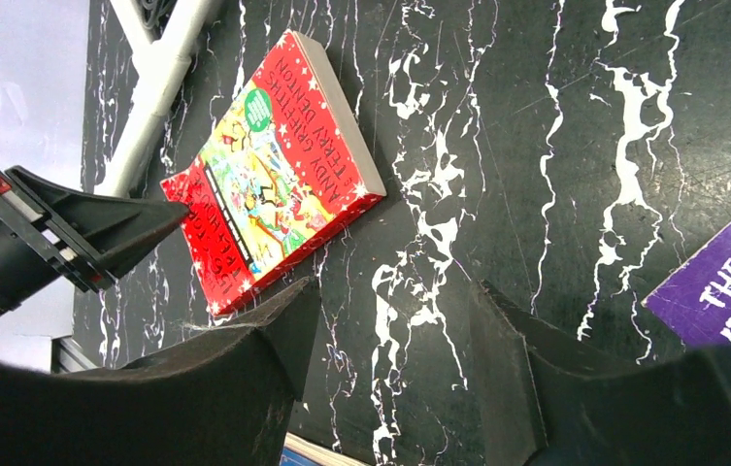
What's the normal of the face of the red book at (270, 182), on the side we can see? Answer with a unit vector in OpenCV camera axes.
[-0.65, 0.03, -0.76]
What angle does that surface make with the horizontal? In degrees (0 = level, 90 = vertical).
2 degrees
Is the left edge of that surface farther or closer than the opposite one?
Farther
